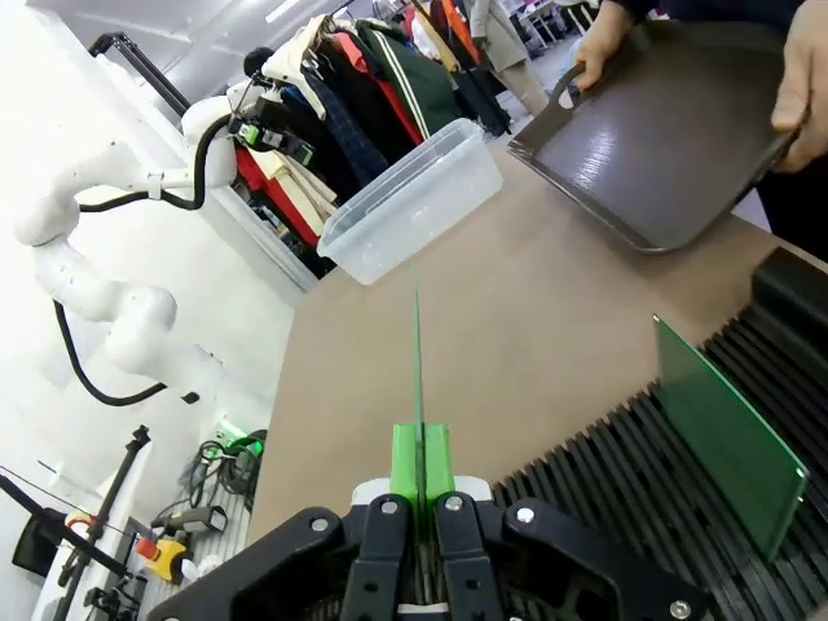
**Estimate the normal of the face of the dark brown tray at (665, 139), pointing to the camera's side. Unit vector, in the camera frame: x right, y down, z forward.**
(-0.78, -0.48, -0.39)

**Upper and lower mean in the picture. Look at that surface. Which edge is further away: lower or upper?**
upper

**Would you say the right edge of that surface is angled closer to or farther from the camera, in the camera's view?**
closer

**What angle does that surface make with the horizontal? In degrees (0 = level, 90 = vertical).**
16°

